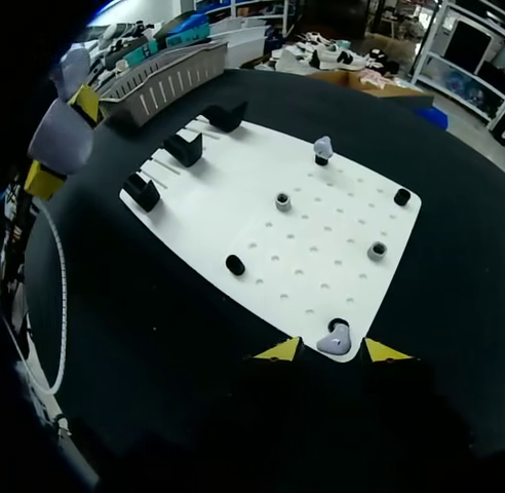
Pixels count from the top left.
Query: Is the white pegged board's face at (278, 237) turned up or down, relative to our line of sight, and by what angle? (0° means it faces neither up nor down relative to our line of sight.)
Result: up by 26 degrees
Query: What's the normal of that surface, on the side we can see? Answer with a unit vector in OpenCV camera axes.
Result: (-0.22, -0.41, -0.89)
